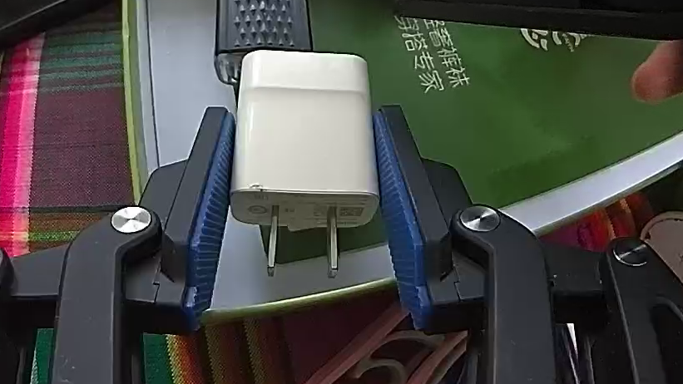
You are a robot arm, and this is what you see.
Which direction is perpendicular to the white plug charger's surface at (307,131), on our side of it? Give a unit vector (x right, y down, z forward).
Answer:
x=0.15, y=-0.29, z=-0.94
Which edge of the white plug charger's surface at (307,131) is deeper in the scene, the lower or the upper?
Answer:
The upper edge.
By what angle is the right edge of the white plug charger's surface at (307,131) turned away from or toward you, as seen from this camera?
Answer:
6 degrees away from me.
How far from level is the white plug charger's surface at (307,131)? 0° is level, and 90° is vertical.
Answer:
1 degree.
